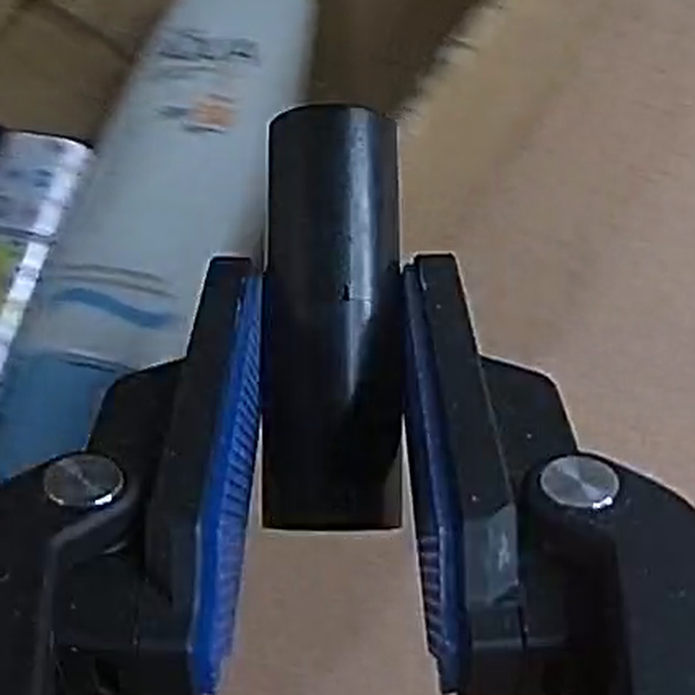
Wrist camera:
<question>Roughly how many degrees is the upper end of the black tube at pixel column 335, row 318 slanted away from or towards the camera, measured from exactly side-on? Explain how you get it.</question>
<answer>Ends: upper column 333, row 104; lower column 337, row 532
Axis, lower to upper (right, down, forward): [-0.01, -1.00, 0.04]
Result: 4° away</answer>
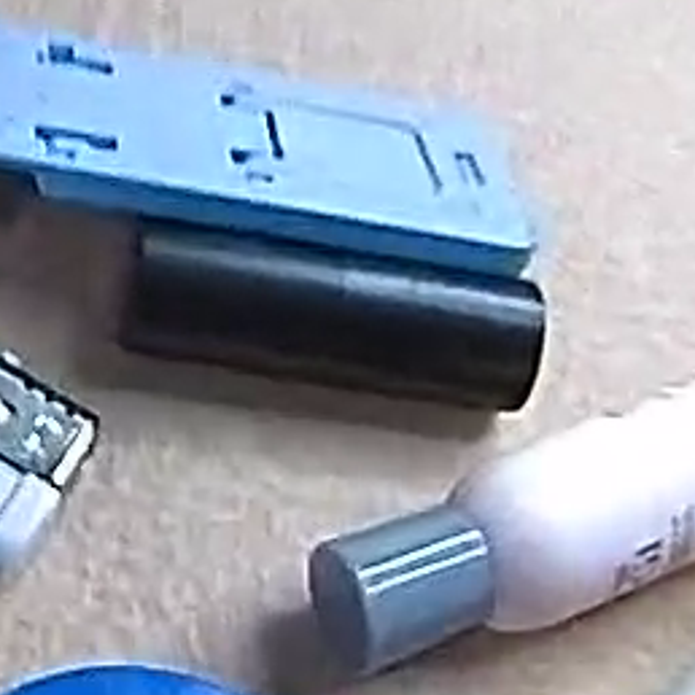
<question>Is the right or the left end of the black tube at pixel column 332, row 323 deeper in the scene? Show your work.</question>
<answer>Ends: right column 541, row 369; left column 121, row 279
Axis, left to right (right, down, forward): [0.95, 0.20, 0.23]
Result: right</answer>
